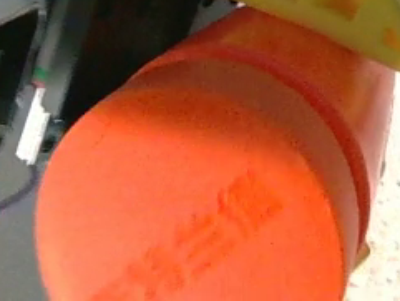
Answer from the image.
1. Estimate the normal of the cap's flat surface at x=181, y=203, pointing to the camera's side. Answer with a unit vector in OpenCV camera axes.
(-0.31, 0.28, -0.91)
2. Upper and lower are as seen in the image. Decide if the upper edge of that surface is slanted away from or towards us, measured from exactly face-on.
towards
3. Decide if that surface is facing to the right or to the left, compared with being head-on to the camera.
left
